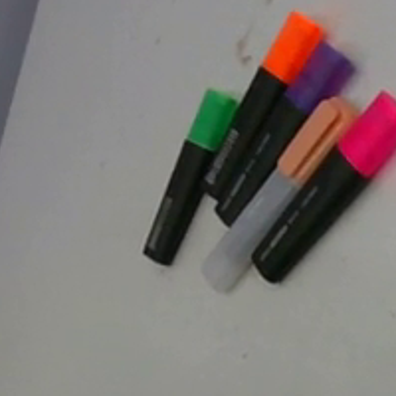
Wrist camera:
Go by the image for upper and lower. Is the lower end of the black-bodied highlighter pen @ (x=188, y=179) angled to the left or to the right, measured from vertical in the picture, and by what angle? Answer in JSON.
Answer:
{"direction": "left", "degrees": 23}
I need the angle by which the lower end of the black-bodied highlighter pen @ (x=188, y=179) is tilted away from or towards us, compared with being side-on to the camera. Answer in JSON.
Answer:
{"direction": "away", "degrees": 1}
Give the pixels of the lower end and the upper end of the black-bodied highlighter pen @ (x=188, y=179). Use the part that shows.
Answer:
(x=154, y=260) and (x=224, y=93)
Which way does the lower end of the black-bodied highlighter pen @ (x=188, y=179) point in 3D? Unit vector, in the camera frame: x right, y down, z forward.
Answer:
[-0.41, 0.91, 0.04]
